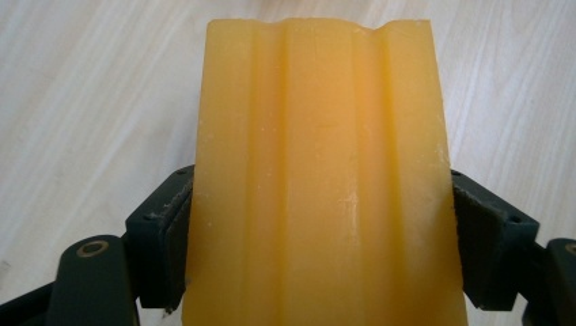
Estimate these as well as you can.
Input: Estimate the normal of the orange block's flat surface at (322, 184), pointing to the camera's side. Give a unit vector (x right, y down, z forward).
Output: (-0.01, -0.18, -0.98)
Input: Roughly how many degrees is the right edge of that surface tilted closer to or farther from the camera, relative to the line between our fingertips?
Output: 1 degree closer
